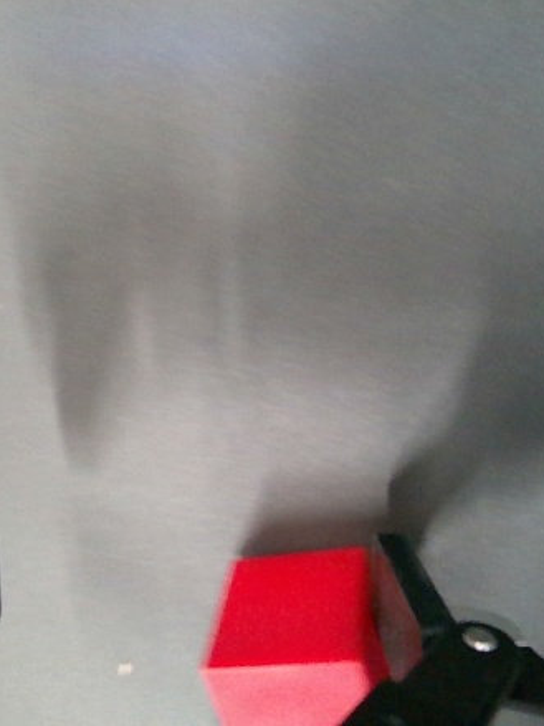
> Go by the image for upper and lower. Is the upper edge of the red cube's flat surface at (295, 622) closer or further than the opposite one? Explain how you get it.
Normal (right, down, forward): (-0.24, -0.91, -0.33)
Result: Further.
